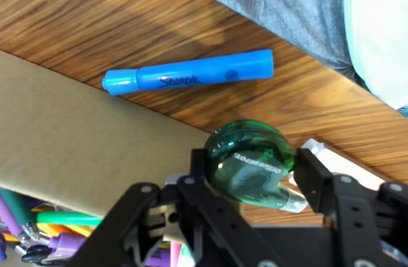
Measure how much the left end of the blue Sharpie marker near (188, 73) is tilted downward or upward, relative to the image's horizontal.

down by 8 deg

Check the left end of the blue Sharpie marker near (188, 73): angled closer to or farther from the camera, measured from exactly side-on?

farther

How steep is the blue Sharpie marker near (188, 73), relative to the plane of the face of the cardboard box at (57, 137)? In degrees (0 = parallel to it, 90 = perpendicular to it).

33 deg

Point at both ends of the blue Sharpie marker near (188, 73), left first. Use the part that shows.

(102, 85) and (273, 62)

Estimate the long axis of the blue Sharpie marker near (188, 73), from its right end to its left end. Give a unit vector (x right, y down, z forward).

x=-0.98, y=0.10, z=0.17

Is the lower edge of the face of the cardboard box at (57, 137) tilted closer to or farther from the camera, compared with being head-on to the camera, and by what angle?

closer by 46 deg

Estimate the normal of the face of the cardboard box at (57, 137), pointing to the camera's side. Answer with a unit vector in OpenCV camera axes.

x=0.38, y=-0.73, z=-0.57

